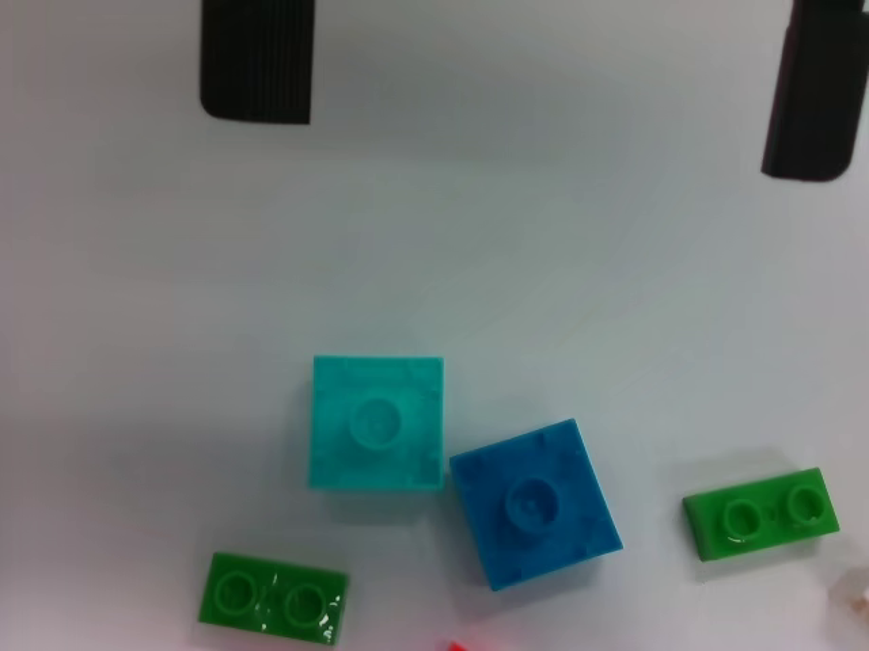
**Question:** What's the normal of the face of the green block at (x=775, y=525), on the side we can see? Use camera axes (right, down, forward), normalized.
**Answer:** [0.00, -0.32, -0.95]

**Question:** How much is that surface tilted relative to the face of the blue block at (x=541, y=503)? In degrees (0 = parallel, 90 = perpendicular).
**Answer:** 2 deg

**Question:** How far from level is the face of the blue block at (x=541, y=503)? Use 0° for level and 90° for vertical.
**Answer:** 1 deg

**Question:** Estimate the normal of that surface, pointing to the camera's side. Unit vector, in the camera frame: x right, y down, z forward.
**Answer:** [0.01, -0.28, -0.96]

